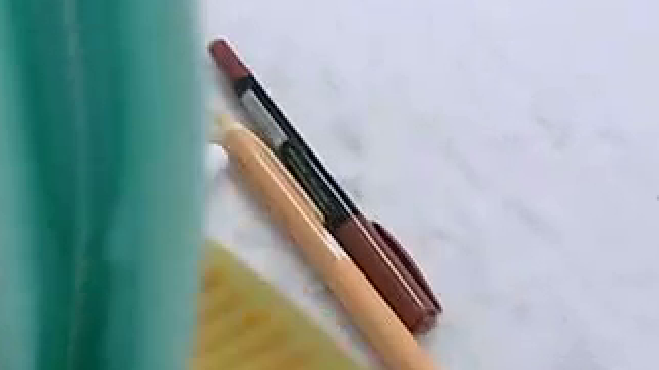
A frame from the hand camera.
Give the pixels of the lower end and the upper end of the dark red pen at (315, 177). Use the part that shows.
(432, 327) and (210, 43)
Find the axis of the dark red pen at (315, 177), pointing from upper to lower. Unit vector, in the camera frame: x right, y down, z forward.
[0.53, 0.68, -0.51]
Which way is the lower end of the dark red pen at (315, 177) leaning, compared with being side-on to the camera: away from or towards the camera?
Towards.
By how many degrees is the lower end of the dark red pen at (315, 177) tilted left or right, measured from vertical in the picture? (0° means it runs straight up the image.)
Right by 38°.
